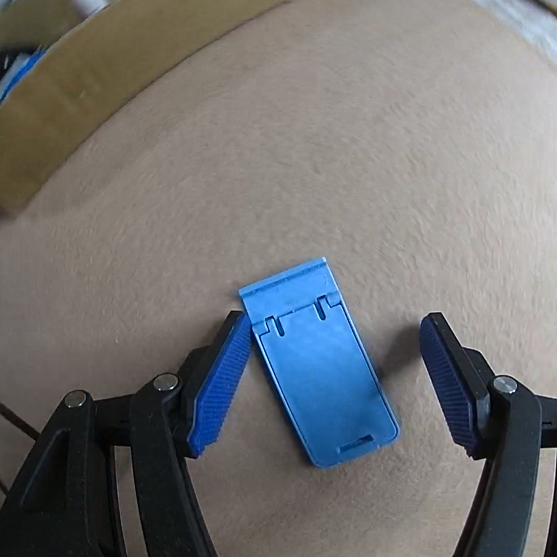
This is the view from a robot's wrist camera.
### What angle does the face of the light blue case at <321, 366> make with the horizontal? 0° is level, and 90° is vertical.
0°.

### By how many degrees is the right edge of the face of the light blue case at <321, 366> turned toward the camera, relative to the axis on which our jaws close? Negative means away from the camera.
-2

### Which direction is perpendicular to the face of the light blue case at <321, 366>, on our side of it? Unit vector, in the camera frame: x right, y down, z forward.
x=-0.13, y=-0.15, z=-0.98

